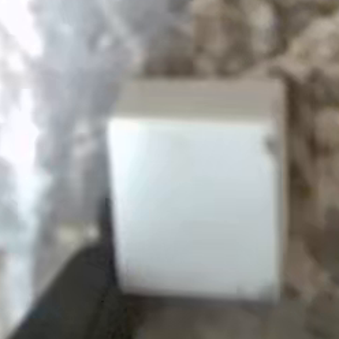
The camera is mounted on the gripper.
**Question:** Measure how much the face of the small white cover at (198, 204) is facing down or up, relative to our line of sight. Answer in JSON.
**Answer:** {"direction": "down", "degrees": 38}

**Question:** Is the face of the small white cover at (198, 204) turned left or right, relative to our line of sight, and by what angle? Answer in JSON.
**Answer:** {"direction": "left", "degrees": 8}

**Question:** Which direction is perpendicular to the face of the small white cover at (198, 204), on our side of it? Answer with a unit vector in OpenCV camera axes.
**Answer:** [-0.14, 0.59, -0.79]

